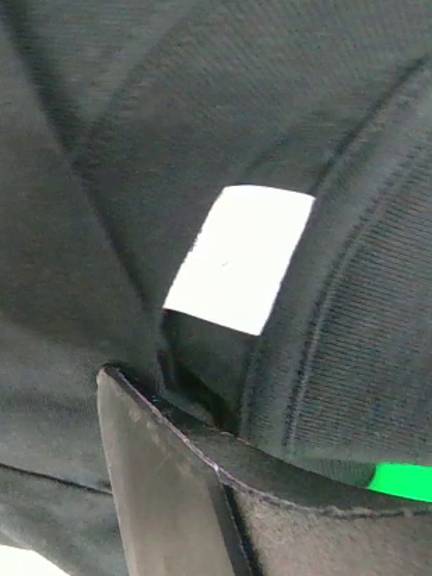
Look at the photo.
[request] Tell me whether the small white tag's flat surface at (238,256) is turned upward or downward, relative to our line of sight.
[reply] down
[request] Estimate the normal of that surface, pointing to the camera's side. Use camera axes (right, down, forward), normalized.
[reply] (0.00, 0.56, -0.83)
